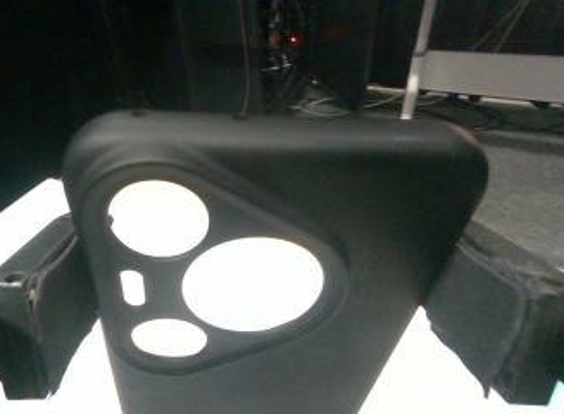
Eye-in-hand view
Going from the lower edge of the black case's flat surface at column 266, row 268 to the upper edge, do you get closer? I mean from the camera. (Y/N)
Y
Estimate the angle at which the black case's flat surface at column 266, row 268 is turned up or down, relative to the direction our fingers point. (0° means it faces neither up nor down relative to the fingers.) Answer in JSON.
{"direction": "down", "degrees": 10}
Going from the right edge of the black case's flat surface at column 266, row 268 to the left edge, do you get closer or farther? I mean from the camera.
Closer.
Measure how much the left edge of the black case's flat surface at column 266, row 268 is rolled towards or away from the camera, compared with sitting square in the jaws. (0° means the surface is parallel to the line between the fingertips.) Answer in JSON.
{"direction": "towards", "degrees": 1}
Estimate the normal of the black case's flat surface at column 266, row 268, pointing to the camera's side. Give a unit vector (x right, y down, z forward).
(0.17, 0.47, -0.86)
